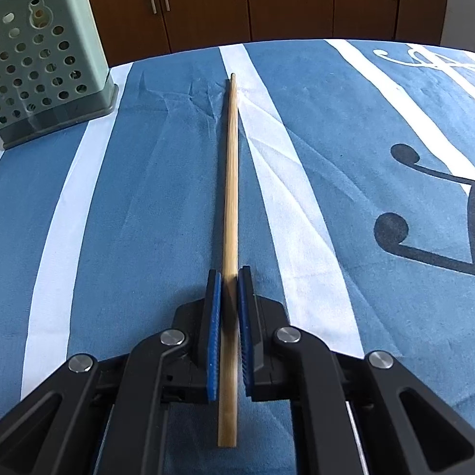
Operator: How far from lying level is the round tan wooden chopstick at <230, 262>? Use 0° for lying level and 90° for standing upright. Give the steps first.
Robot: Ends: upper <233, 73>; lower <227, 447>
Axis, lower to upper (right, down, forward): [0.00, -0.83, 0.55]
Up: [-0.08, -0.55, -0.83]
Result: 0 deg.
